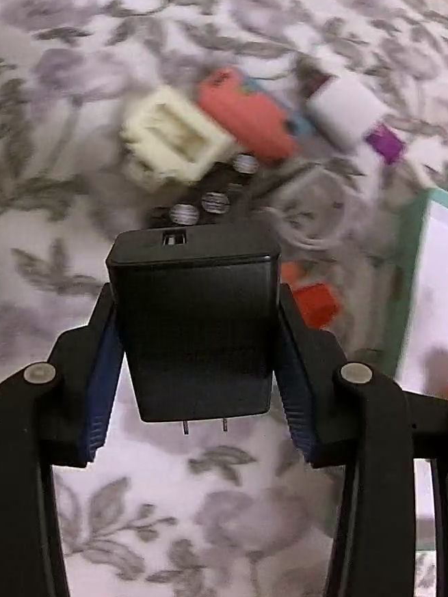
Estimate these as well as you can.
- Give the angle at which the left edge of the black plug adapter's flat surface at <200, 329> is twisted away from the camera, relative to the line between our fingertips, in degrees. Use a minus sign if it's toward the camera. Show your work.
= Normal (right, down, forward): (0.08, 0.51, -0.86)
Line between the fingertips: (1.00, -0.01, 0.09)
Result: 0
